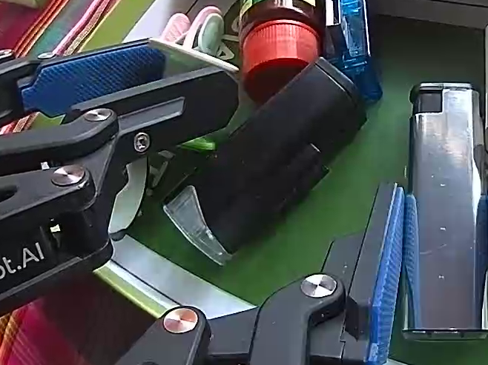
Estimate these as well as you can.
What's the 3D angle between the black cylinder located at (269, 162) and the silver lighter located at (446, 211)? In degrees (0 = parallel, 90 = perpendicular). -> 39°
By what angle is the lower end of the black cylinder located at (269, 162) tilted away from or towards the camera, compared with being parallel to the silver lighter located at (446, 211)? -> 22° away
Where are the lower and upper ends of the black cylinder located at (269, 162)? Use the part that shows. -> (191, 244) and (350, 81)
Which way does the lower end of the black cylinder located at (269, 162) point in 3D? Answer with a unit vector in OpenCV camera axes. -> (-0.70, 0.71, 0.00)
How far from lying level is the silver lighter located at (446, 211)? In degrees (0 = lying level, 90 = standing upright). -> 1°
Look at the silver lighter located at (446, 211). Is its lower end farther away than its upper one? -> no
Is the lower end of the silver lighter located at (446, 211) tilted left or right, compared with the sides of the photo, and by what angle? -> 2° right
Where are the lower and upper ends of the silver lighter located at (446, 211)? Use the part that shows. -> (449, 338) and (442, 82)
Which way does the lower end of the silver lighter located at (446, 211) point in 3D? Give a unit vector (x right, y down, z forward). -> (-0.20, 0.90, -0.39)
